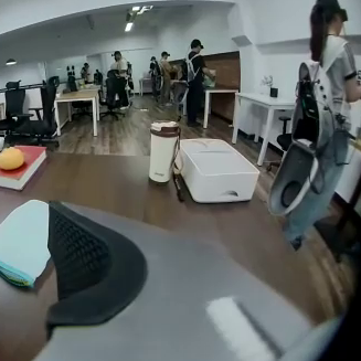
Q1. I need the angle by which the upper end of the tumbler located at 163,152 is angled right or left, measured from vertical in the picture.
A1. 5° right.

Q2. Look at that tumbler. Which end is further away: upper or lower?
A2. Lower.

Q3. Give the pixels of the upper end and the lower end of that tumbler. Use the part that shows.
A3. 164,121 and 159,182

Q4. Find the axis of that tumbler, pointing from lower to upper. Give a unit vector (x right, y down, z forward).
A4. x=0.17, y=-0.82, z=-0.55

